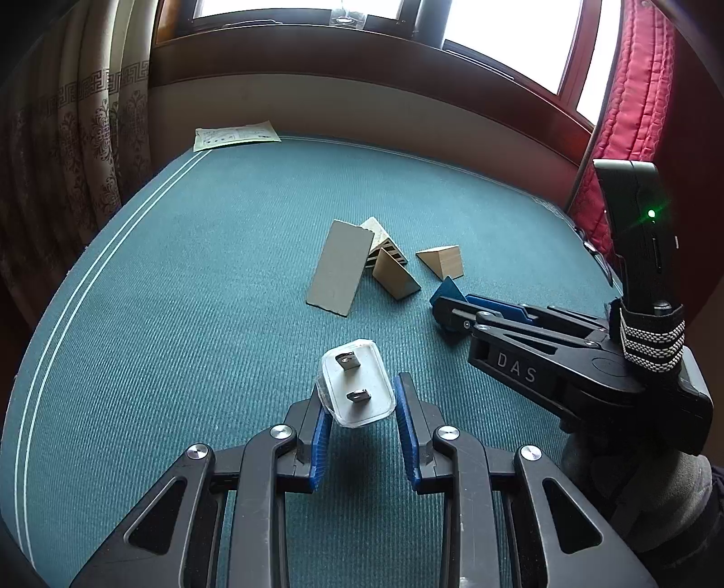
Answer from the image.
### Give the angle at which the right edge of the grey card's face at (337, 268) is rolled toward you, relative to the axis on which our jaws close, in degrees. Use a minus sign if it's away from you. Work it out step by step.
Normal (right, down, forward): [0.02, 0.00, -1.00]
Line between the fingertips: [1.00, 0.01, 0.01]
Result: 0

